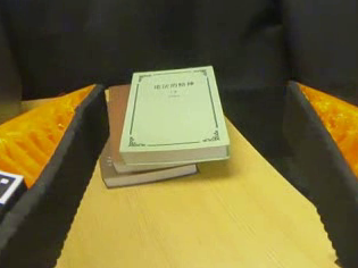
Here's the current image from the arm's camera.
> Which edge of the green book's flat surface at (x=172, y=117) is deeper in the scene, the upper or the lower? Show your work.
Normal (right, down, forward): x=-0.23, y=-0.61, z=-0.76
Result: Upper.
